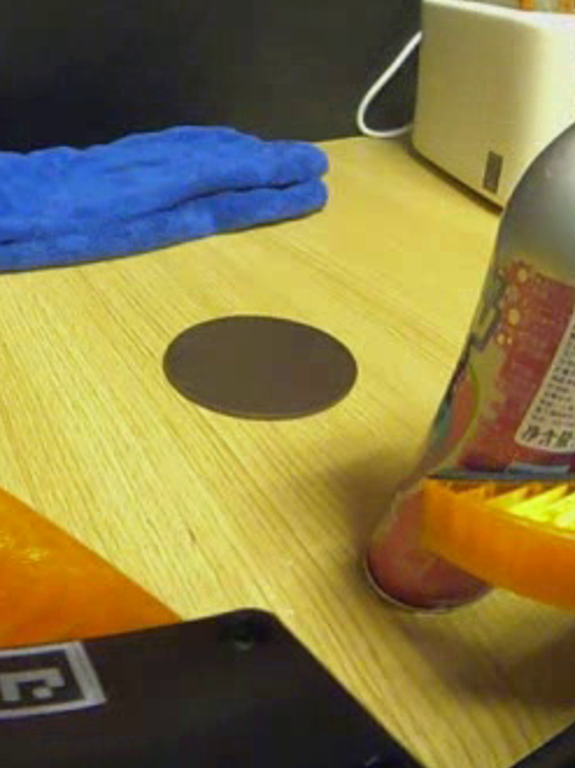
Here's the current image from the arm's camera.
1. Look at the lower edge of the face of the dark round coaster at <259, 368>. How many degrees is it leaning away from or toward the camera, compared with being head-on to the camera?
Toward the camera by 55 deg
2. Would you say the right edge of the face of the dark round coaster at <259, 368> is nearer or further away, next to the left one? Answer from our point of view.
Further away
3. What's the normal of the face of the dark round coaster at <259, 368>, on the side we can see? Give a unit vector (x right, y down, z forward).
x=0.15, y=-0.79, z=-0.59
